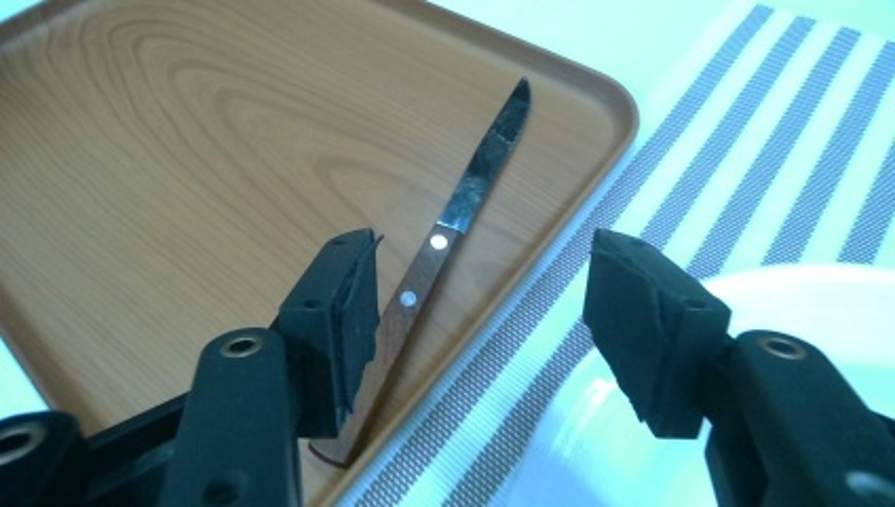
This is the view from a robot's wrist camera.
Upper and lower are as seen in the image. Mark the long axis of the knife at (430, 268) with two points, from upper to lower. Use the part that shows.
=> (528, 81) and (328, 462)
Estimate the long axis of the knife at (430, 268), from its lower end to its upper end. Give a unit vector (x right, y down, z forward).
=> (0.41, -0.80, 0.43)
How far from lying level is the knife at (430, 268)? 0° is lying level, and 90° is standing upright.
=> 1°
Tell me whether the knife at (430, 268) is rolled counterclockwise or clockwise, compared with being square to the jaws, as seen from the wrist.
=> clockwise
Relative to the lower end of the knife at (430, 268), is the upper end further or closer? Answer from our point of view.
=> further
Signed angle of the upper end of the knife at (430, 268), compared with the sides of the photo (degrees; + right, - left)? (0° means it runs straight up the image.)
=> 28
